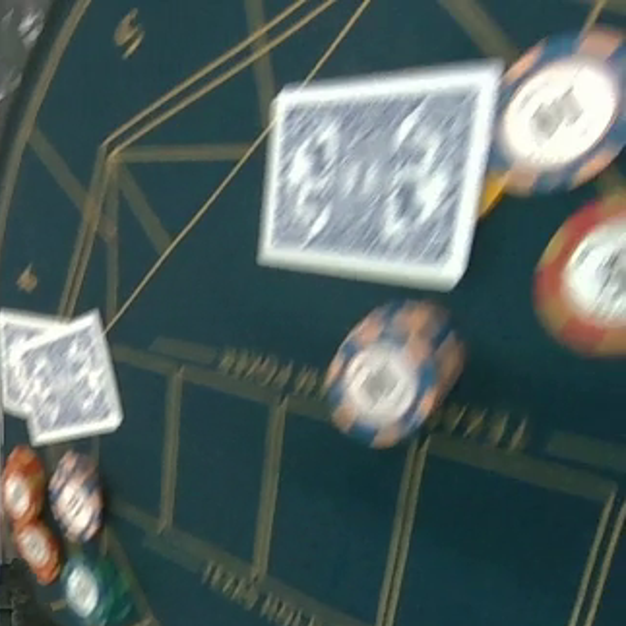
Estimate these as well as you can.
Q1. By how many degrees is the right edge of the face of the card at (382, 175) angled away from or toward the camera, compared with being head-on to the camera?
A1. 37° toward

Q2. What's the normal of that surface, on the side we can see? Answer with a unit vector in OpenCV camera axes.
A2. [-0.65, 0.08, -0.76]

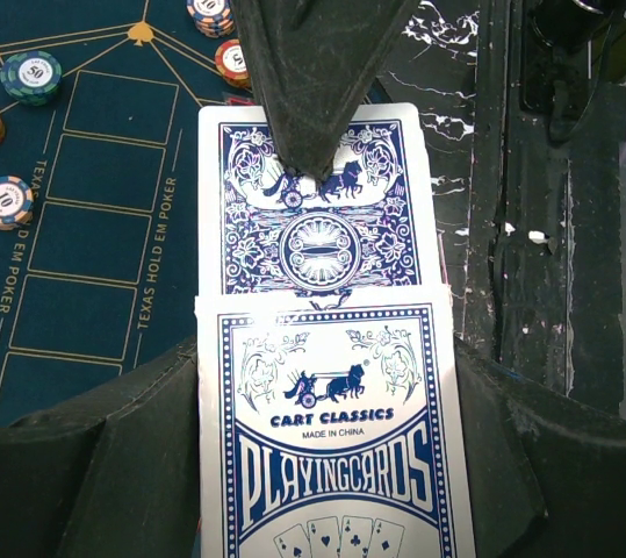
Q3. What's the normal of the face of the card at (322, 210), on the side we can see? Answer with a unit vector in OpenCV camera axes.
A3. [0.01, -0.25, -0.97]

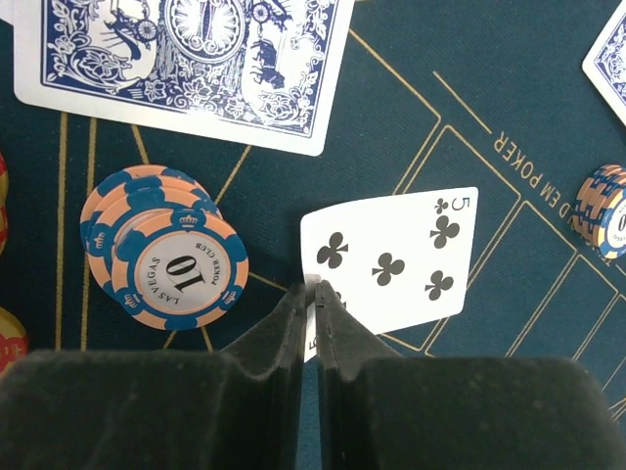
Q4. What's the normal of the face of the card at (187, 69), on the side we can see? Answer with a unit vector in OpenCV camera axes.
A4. [0.38, 0.31, -0.87]

